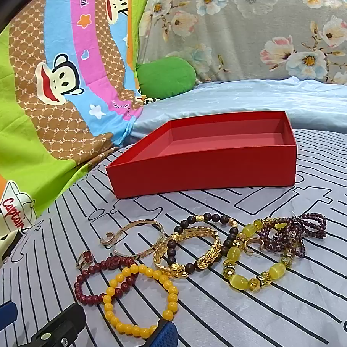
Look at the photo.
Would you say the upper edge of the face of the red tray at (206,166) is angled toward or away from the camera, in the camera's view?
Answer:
Toward
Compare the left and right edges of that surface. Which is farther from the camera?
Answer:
Left
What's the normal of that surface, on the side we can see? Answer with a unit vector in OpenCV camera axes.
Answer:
x=-0.30, y=0.46, z=-0.84
